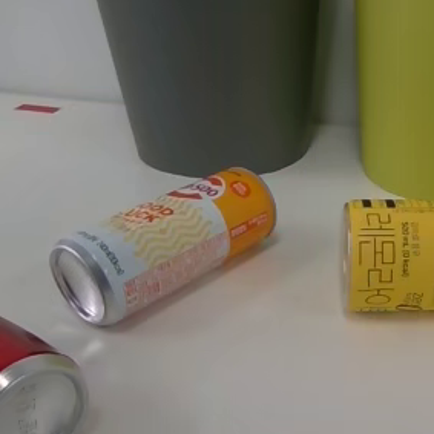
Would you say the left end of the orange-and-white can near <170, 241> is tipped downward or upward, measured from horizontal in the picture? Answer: down
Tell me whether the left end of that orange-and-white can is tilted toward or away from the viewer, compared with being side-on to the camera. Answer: toward
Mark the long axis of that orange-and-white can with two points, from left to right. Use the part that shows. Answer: <64, 297> and <268, 189>
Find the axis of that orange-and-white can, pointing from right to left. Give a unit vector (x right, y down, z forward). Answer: (-0.71, 0.39, -0.59)
